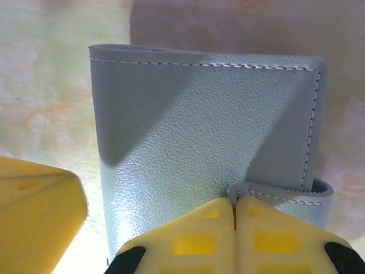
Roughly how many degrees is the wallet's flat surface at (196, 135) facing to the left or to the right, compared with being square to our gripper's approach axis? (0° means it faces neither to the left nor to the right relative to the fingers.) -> To the left by 6°.
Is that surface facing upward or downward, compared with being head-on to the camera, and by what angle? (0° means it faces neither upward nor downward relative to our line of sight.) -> Downward by 23°.
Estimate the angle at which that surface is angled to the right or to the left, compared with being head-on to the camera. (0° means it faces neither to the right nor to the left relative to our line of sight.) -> To the left by 14°.
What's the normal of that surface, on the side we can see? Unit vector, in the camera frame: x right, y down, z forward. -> (-0.26, 0.39, -0.89)
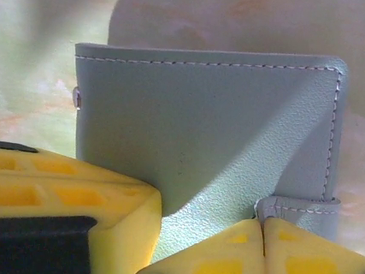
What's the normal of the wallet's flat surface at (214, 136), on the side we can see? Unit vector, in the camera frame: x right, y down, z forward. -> (-0.20, 0.30, -0.93)
